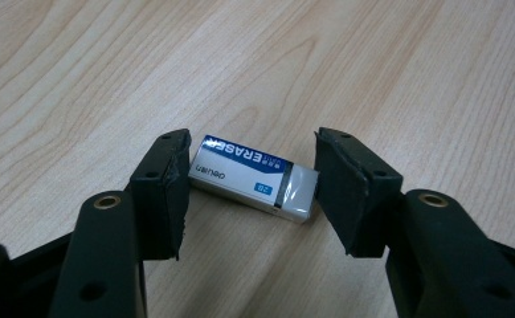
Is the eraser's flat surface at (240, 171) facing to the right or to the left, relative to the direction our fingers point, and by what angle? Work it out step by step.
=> Normal (right, down, forward): [0.01, -0.29, -0.96]
Fingers: [-0.08, -0.30, 0.95]
Result: to the left by 5°
